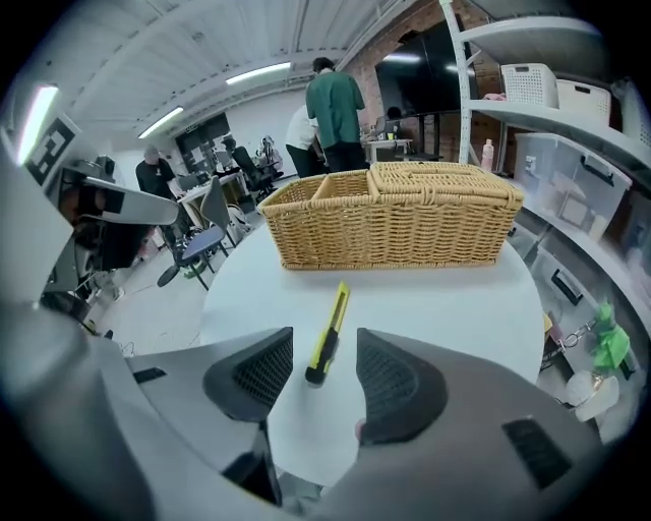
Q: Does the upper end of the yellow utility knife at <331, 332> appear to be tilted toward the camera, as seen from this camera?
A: nope
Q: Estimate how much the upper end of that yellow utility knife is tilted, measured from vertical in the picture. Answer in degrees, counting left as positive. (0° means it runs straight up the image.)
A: -18
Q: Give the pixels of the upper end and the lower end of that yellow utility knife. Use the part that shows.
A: <346, 283> and <314, 384>
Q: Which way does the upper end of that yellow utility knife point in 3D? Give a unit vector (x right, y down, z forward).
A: x=0.31, y=-0.65, z=0.70
